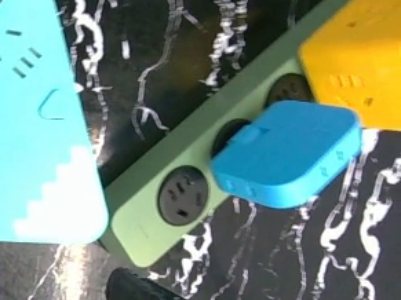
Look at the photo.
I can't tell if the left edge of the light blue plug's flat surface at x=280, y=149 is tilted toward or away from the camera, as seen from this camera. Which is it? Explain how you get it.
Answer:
Normal (right, down, forward): [-0.33, -0.75, -0.58]
Result: Away.
